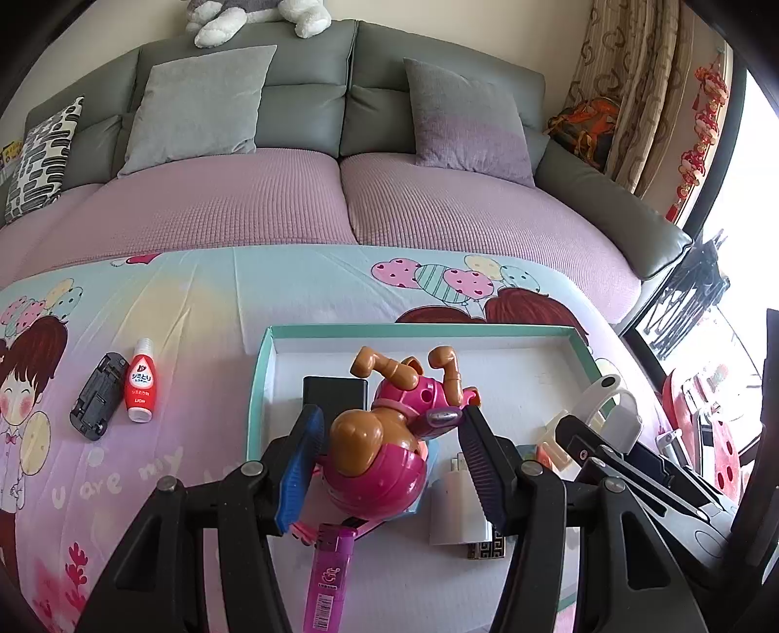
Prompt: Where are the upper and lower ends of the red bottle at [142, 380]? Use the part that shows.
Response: [145, 337] and [143, 422]

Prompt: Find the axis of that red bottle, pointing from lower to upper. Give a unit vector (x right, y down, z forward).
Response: x=-0.45, y=-0.68, z=0.58

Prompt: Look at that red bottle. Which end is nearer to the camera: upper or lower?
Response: the lower end

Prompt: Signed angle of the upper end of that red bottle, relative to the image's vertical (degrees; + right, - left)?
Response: 1

